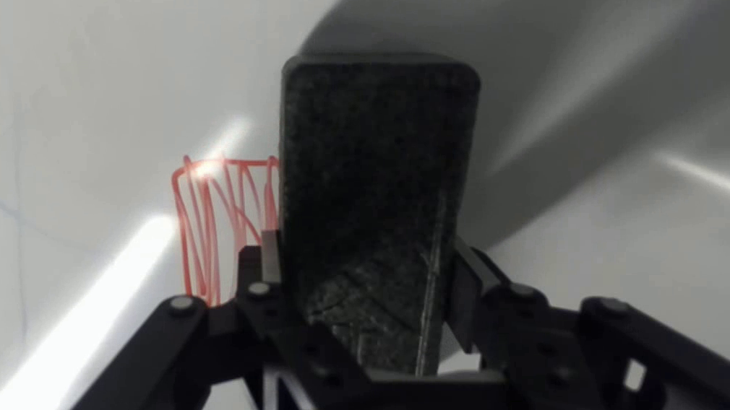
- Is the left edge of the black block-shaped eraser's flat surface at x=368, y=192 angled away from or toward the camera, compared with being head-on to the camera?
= Toward
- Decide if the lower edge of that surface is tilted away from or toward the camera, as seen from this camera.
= Away
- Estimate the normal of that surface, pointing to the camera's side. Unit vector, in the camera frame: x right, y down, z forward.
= (0.16, 0.33, -0.93)
